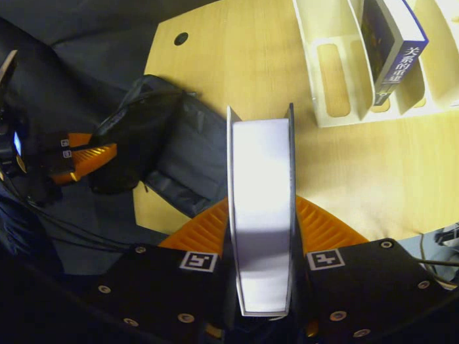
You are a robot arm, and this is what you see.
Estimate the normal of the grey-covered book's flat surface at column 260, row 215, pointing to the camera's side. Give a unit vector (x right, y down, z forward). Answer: (-0.23, 0.05, -0.97)
